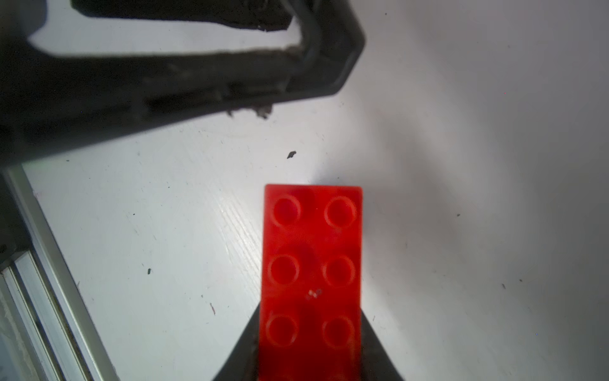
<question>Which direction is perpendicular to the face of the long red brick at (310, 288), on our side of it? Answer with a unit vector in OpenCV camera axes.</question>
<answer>[0.00, -0.05, -1.00]</answer>
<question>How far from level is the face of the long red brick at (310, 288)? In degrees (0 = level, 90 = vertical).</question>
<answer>9°.</answer>
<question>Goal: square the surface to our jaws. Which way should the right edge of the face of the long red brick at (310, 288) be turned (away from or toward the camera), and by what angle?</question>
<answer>0°.</answer>
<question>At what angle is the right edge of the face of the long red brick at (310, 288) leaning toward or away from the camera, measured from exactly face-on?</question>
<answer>1° away from the camera.</answer>
